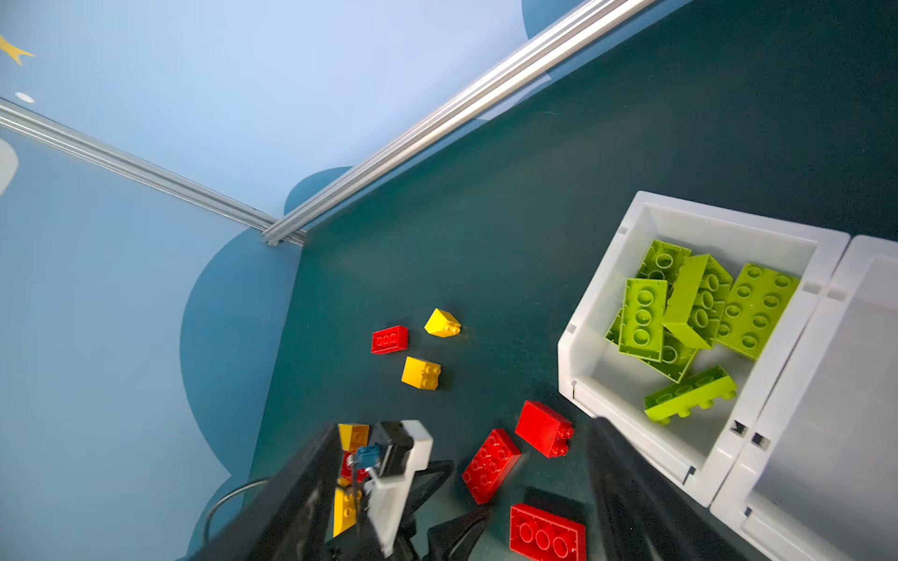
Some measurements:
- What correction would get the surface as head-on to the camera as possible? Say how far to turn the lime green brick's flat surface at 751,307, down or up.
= Turn it 13 degrees down
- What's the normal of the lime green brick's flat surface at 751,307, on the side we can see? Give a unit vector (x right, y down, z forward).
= x=-0.64, y=-0.29, z=-0.71
